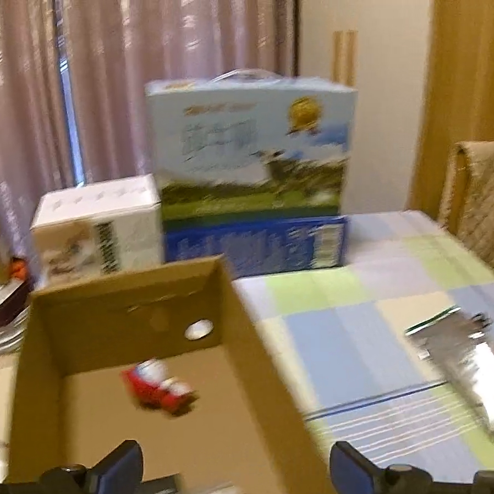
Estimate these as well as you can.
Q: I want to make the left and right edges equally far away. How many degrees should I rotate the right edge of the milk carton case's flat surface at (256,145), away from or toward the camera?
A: Turn it 16 degrees toward the camera.
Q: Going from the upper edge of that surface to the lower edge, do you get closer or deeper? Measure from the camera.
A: Deeper.
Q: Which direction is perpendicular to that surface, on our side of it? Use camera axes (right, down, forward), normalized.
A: (0.25, 0.47, -0.85)
